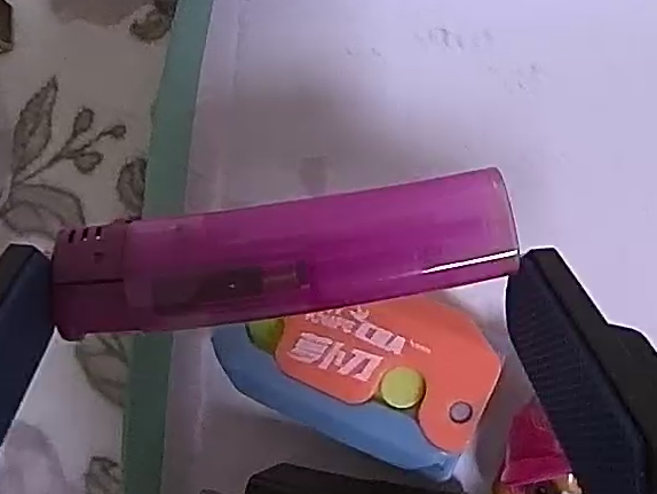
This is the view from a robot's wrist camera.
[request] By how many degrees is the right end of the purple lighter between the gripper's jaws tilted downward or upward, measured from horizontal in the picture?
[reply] 8 degrees up
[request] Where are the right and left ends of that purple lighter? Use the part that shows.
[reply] (514, 223) and (50, 285)
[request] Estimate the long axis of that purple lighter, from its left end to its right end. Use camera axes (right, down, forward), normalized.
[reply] (0.99, -0.14, -0.03)
